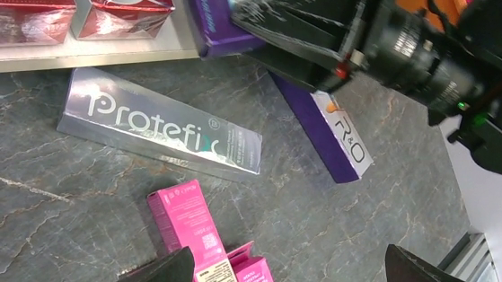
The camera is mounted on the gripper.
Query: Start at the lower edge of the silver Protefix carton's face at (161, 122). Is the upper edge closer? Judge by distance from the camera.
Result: no
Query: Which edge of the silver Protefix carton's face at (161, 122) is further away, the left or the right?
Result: right
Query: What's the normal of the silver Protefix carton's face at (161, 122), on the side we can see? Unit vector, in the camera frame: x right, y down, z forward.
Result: [0.57, -0.31, -0.76]
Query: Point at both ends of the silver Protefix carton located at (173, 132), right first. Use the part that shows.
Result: (261, 164) and (66, 94)
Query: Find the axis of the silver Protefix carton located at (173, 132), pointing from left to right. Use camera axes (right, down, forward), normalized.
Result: [0.82, 0.32, 0.47]
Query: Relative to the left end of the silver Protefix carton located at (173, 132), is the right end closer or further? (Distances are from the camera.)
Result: further
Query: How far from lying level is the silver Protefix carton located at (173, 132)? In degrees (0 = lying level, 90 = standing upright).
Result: 1 degree
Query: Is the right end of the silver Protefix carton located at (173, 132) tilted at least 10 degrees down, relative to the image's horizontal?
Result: yes
